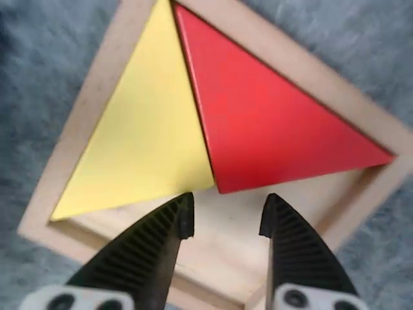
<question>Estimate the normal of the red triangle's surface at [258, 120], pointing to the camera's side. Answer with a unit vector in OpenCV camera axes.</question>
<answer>[-0.02, 0.33, -0.94]</answer>
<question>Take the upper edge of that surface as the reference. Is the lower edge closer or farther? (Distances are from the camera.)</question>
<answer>Farther.</answer>
